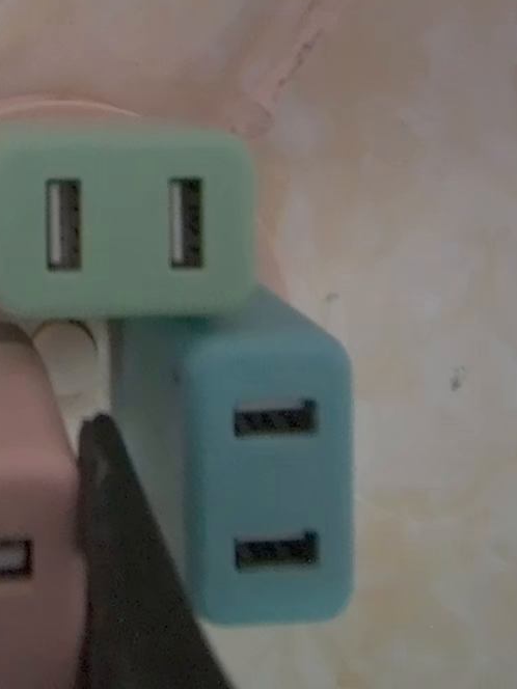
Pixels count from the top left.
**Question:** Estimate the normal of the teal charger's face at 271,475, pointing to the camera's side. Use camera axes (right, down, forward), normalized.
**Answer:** [0.39, 0.31, -0.87]

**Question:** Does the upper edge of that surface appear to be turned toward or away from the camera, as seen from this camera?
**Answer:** toward

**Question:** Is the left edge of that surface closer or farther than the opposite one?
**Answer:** closer

